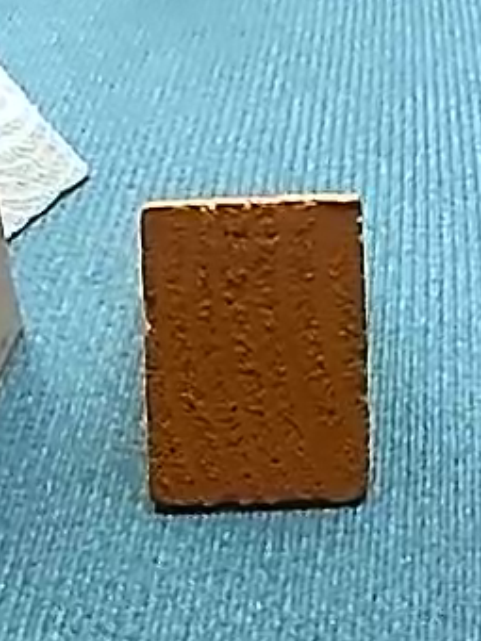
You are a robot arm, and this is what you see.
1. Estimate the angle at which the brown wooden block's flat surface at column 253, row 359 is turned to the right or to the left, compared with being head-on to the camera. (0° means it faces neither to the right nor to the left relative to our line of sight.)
to the left by 2°
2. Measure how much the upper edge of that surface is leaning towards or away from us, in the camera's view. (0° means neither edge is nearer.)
away from us by 2°
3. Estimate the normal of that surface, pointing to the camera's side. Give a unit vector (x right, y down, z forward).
x=-0.04, y=-0.06, z=-1.00
